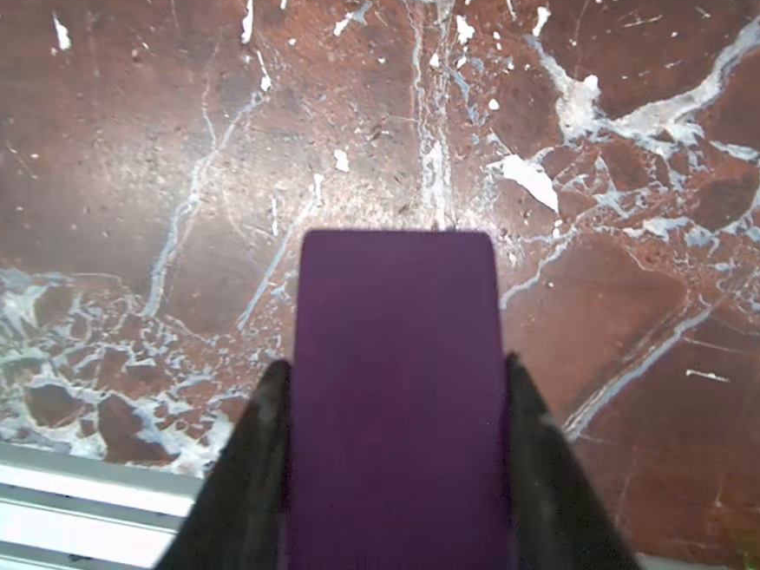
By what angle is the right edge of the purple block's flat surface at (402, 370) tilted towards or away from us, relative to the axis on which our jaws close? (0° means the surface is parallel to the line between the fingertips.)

towards by 4 degrees

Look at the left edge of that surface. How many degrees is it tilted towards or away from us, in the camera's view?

away by 2 degrees

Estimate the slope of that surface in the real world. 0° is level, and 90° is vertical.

39 degrees

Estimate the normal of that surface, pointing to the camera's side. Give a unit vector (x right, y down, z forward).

(-0.07, -0.14, -0.99)

